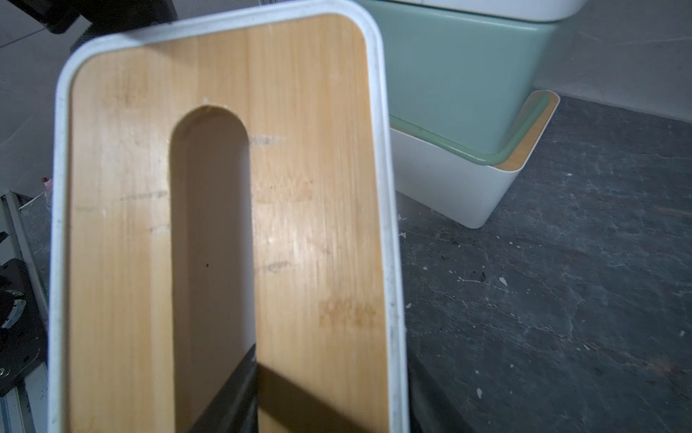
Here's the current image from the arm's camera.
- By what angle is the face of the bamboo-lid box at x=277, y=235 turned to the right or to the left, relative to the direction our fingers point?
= to the left by 6°
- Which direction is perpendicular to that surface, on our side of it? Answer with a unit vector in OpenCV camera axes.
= [-0.05, -0.08, -1.00]
